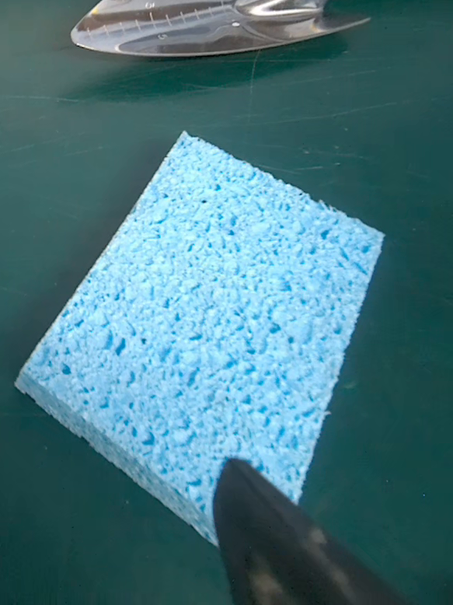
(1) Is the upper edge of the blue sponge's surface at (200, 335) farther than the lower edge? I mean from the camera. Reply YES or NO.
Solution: YES
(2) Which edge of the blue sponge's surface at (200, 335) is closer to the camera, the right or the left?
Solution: left
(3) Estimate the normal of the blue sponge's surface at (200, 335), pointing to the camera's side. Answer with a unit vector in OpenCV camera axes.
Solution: x=0.44, y=-0.45, z=-0.78
